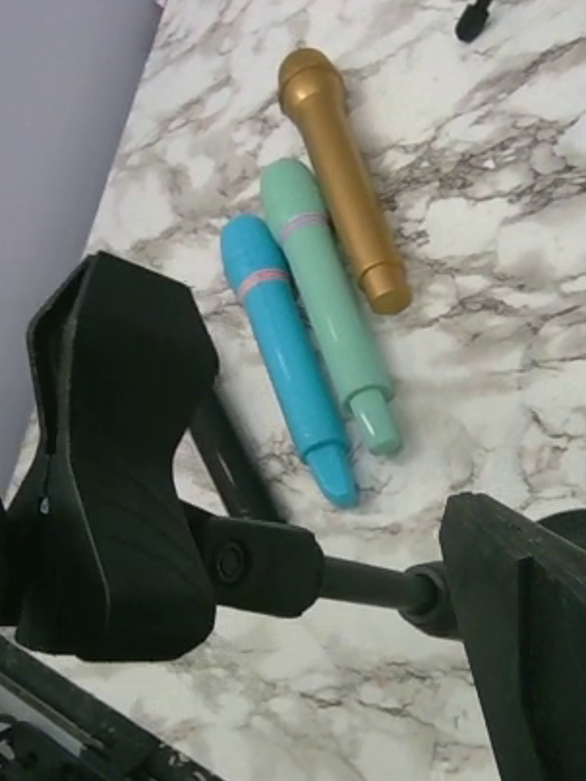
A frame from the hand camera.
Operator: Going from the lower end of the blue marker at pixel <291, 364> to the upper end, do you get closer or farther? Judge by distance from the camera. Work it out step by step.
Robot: Ends: upper <237, 216>; lower <344, 508>
Axis, lower to upper (right, down, forward): (-0.29, -0.80, 0.52)
Result: farther
